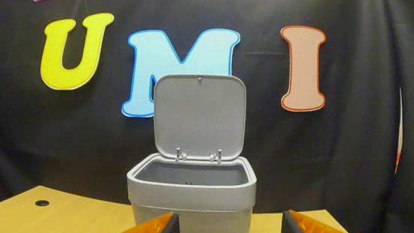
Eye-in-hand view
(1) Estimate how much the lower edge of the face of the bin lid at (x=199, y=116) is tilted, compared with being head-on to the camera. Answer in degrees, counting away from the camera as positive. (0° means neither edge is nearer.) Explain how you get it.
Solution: Normal (right, down, forward): x=-0.05, y=0.18, z=-0.98
Result: 10
